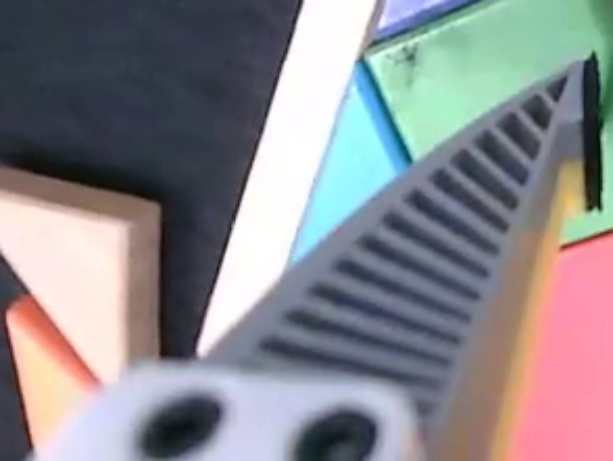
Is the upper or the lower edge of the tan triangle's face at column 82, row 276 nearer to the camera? Upper.
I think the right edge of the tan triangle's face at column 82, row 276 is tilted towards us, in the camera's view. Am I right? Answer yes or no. Yes.
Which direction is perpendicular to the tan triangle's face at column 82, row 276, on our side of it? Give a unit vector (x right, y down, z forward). x=-0.48, y=0.50, z=-0.72
